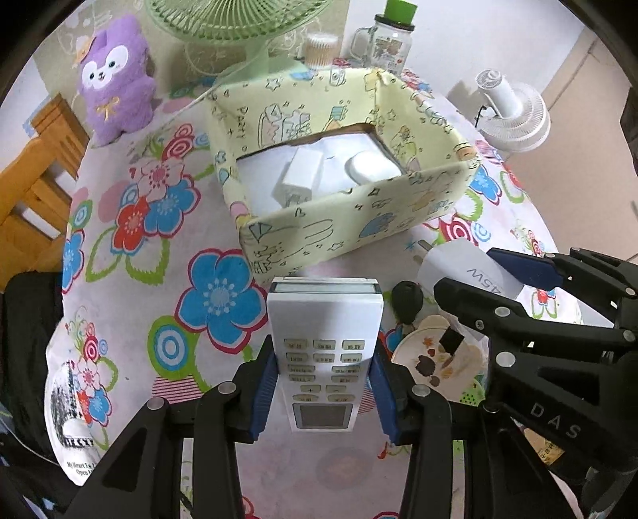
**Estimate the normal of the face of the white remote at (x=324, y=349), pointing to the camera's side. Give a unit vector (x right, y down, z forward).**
[-0.02, 0.41, -0.91]

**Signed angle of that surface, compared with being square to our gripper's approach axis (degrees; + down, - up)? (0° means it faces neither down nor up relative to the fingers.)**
13

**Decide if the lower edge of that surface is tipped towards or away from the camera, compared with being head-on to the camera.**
Away

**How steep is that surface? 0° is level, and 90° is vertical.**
47 degrees

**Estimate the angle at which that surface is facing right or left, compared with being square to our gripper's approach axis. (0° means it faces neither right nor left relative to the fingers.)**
1 degree left

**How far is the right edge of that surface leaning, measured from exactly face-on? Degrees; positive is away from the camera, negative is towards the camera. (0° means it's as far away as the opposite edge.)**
0

